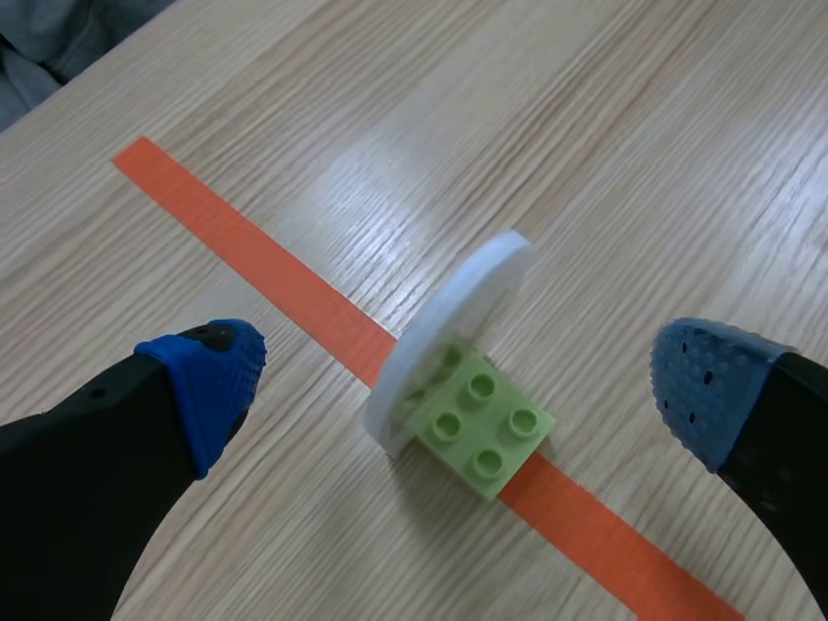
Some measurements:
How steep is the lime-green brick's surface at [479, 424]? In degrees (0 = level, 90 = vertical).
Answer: 7 deg
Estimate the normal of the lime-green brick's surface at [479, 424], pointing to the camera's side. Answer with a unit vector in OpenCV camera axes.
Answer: [-0.06, -0.30, -0.95]
